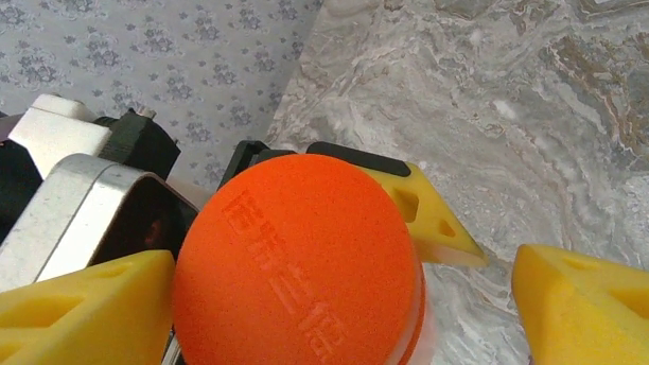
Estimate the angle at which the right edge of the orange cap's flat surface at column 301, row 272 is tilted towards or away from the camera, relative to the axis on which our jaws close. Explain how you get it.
Normal (right, down, forward): x=-0.14, y=-0.31, z=-0.94
Line between the fingertips: x=1.00, y=-0.02, z=-0.05
Result: 5° towards

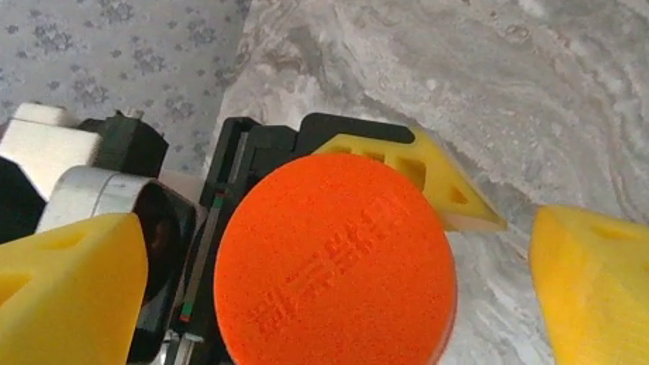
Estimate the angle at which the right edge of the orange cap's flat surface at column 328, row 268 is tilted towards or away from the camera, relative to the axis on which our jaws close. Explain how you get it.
Normal (right, down, forward): x=-0.17, y=-0.32, z=-0.93
Line between the fingertips: x=1.00, y=-0.02, z=-0.02
Result: 9° towards

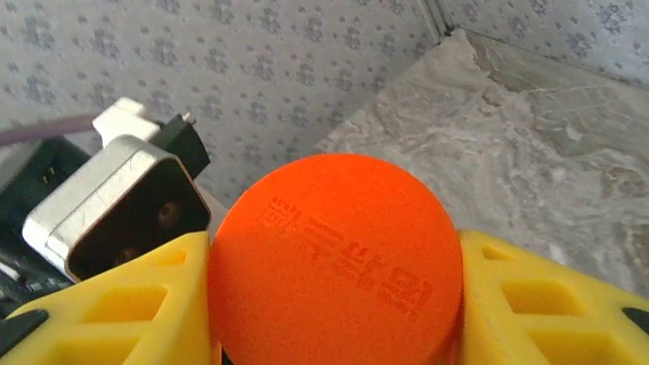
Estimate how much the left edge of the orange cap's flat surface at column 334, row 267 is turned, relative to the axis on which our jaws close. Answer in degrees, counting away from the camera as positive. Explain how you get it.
Normal (right, down, forward): x=-0.08, y=-0.47, z=-0.88
Line between the fingertips: x=1.00, y=-0.02, z=-0.02
Result: 3

